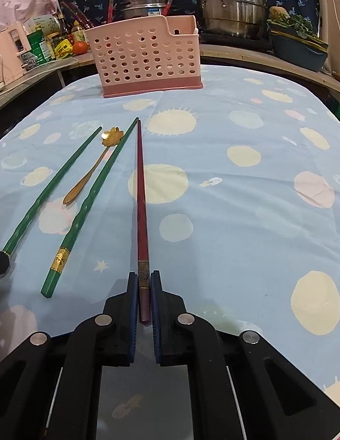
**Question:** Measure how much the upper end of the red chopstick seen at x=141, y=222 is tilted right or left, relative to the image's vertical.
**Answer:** 2° left

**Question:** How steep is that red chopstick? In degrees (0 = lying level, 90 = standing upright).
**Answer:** 3°

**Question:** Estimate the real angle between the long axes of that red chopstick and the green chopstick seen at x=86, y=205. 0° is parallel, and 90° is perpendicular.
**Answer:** 18°

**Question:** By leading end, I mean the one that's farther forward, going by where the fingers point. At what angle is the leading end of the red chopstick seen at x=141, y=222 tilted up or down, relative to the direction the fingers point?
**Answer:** 38° up

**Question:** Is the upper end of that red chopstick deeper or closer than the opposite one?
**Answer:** deeper

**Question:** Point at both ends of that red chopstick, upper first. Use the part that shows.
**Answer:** x=138, y=119 and x=145, y=325

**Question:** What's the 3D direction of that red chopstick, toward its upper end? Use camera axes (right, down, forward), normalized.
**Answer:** [-0.11, -0.77, 0.63]

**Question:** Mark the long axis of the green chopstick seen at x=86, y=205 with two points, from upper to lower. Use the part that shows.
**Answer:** x=137, y=118 and x=44, y=296

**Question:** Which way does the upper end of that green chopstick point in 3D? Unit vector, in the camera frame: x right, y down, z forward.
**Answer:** [0.19, -0.80, 0.57]

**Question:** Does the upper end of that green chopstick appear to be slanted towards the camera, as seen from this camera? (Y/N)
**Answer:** N

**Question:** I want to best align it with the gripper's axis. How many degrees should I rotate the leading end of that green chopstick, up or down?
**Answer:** turn it 43° down

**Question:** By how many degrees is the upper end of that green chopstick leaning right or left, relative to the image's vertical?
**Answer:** 27° right

